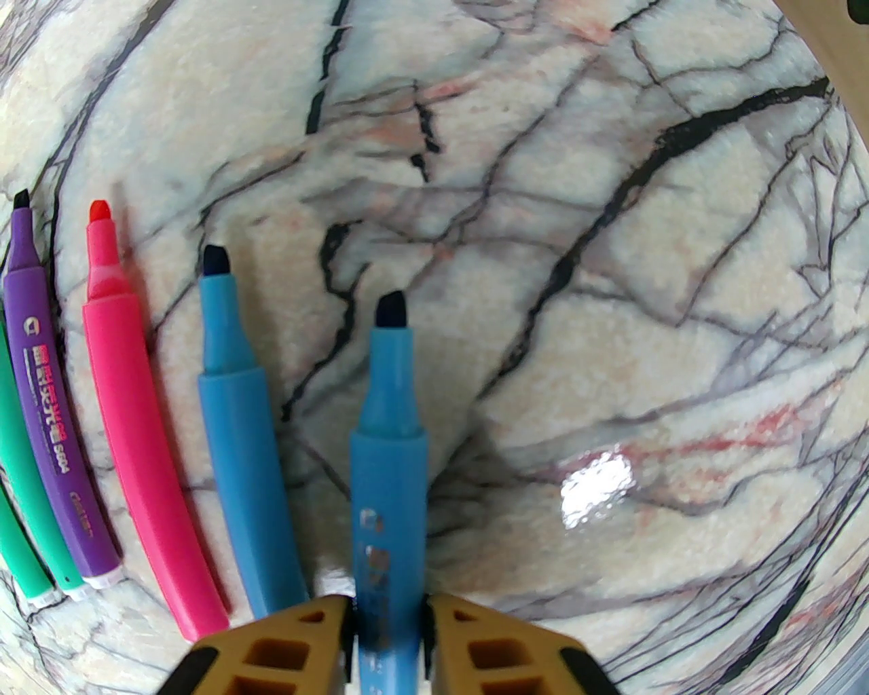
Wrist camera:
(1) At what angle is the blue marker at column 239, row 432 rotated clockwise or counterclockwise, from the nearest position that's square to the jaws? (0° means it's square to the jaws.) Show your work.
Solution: Ends: upper column 213, row 244; lower column 285, row 613
Axis, lower to upper (right, down, forward): x=-0.12, y=-0.99, z=-0.09
Fingers: x=-0.08, y=-0.45, z=0.89
Result: 7 degrees counterclockwise
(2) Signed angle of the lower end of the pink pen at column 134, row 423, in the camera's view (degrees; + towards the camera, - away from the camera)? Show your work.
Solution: Ends: lower column 213, row 635; upper column 101, row 199
Axis, upper to lower (right, down, forward): x=0.17, y=0.98, z=0.11
Result: -10
